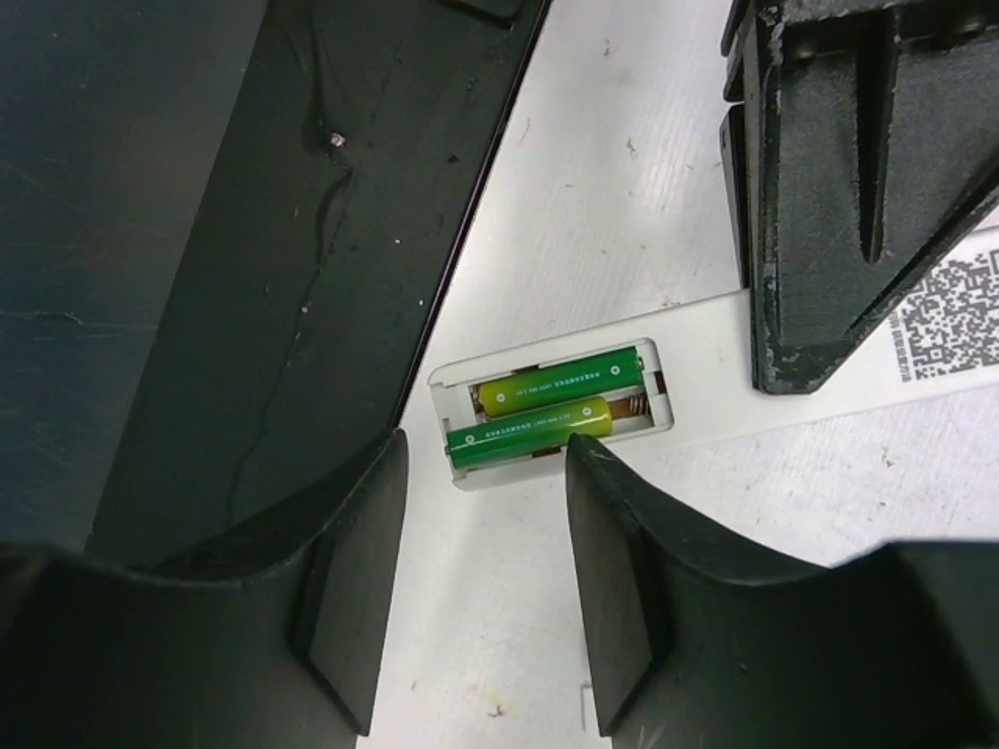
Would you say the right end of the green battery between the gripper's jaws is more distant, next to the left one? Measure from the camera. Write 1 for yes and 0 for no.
0
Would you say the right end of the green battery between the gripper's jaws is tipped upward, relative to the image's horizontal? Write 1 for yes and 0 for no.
1
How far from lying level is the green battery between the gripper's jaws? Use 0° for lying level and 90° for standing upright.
17 degrees.
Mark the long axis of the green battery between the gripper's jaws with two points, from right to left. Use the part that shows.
(641, 365) and (478, 403)
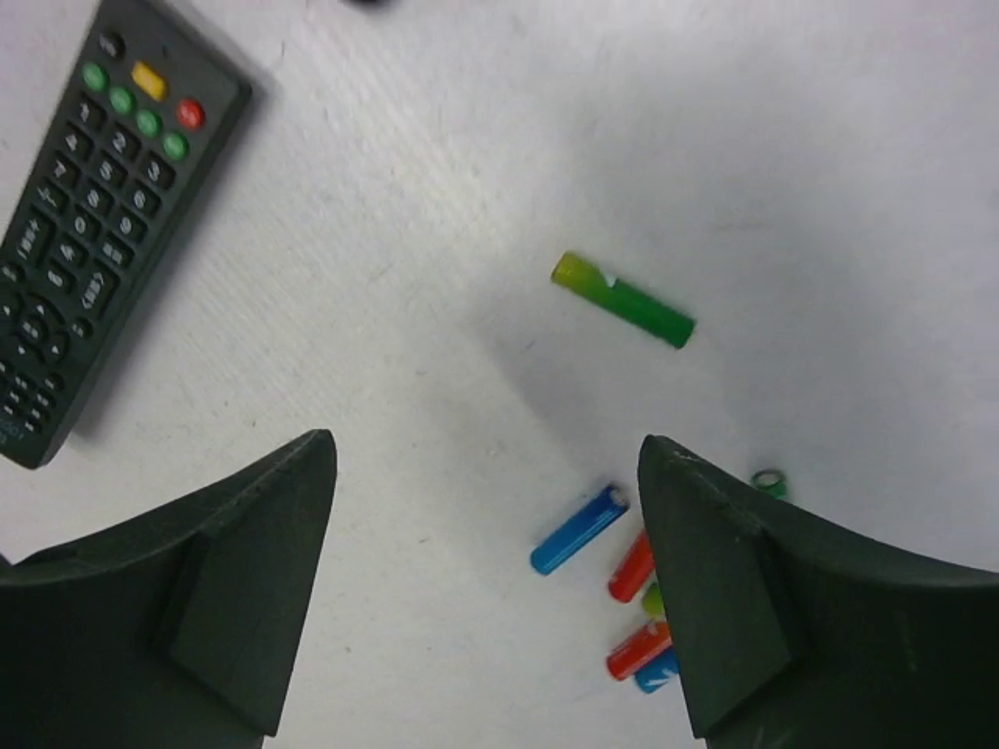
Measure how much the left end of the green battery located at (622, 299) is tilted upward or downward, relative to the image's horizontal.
Up by 29 degrees.
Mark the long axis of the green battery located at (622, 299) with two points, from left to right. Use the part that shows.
(556, 264) and (690, 336)
